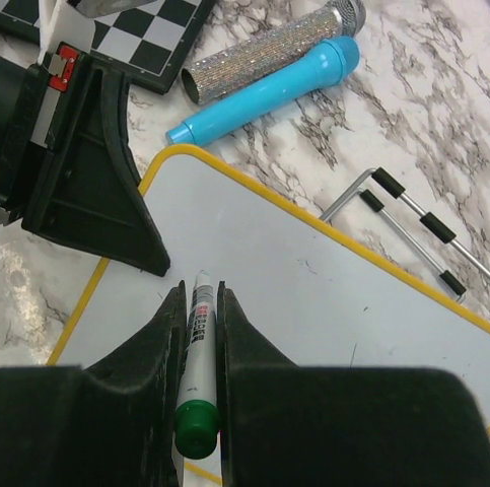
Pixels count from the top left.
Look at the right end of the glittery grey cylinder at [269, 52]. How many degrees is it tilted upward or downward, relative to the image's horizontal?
Up by 26 degrees.
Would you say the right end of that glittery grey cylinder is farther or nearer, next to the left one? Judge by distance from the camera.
Farther.
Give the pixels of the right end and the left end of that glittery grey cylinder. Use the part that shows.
[363, 6] and [186, 92]
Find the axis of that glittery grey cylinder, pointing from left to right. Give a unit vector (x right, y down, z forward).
x=0.82, y=-0.50, z=0.27
